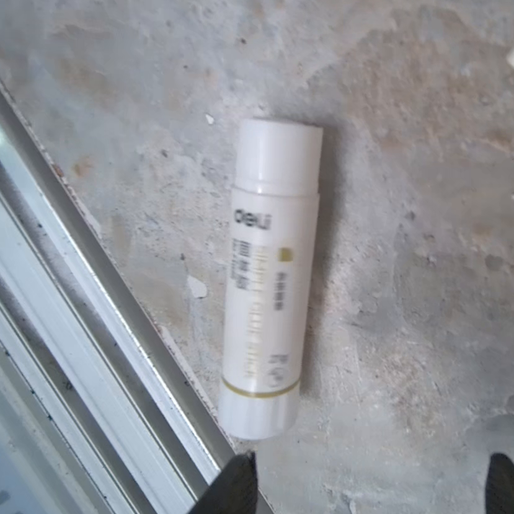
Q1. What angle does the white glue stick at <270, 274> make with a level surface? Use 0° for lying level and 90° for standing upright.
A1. 1°

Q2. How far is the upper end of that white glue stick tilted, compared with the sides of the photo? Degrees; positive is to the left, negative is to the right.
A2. -4

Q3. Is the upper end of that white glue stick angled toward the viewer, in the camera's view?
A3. yes

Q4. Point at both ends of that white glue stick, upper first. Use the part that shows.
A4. <281, 120> and <258, 439>

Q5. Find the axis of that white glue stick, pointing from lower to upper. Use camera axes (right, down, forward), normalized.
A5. (0.06, -0.96, -0.27)

